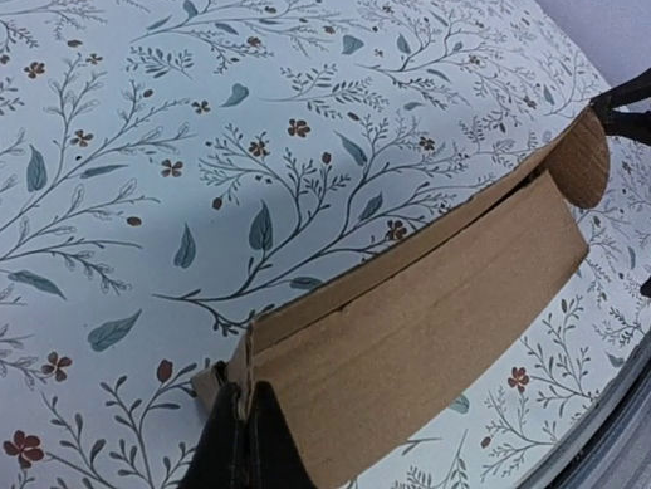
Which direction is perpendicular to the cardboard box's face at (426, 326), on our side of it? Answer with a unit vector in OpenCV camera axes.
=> [0.38, -0.26, -0.89]
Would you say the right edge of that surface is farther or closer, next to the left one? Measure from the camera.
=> Farther.
